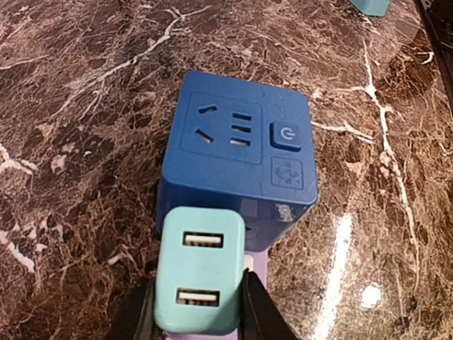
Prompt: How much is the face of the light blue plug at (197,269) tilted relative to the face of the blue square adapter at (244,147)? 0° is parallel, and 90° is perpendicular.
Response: 5°

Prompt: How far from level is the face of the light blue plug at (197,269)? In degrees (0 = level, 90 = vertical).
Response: 6°

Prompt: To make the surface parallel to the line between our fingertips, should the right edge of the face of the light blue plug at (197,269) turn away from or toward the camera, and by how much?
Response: turn it toward the camera by 2°

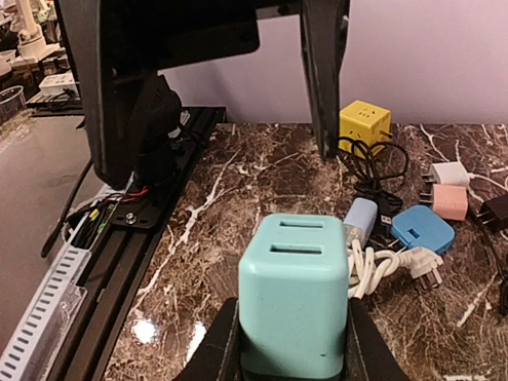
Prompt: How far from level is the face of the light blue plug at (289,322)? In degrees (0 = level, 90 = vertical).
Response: 61°

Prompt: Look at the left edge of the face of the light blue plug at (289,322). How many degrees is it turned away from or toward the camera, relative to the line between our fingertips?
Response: away from the camera by 4°

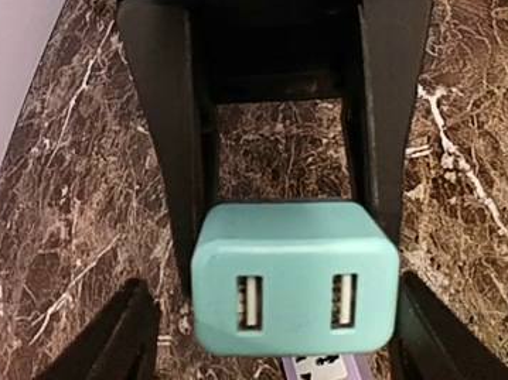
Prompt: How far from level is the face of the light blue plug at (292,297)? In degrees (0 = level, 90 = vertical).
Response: 44°

